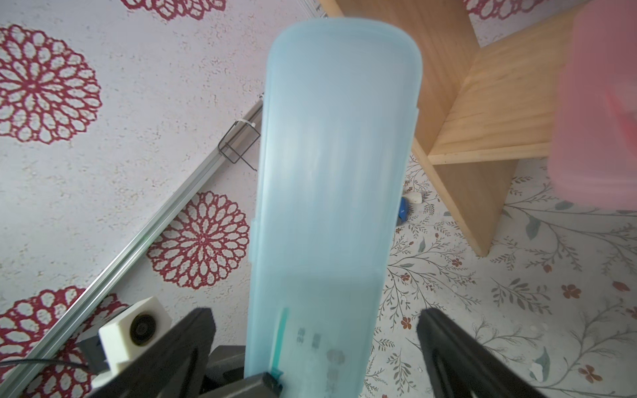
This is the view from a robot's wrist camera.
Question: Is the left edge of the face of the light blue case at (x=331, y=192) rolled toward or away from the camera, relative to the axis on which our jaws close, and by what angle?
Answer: 5 deg away

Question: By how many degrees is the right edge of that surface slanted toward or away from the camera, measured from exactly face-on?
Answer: 1 deg toward

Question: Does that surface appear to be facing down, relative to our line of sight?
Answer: yes

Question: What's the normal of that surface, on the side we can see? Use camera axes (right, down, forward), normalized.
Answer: [-0.08, 0.23, -0.97]

